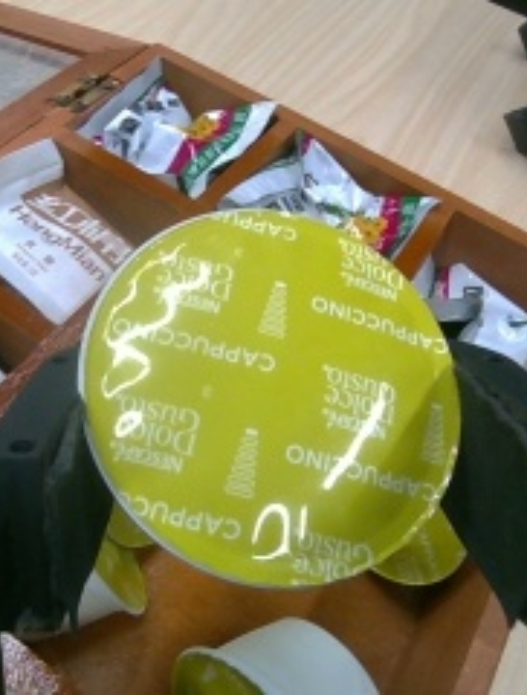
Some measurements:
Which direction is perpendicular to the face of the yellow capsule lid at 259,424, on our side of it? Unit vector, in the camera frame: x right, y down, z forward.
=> (0.19, -0.27, -0.94)
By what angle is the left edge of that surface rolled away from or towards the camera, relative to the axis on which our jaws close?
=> Towards by 6°.
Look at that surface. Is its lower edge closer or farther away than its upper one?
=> Closer.
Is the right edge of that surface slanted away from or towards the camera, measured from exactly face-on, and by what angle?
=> Away by 11°.
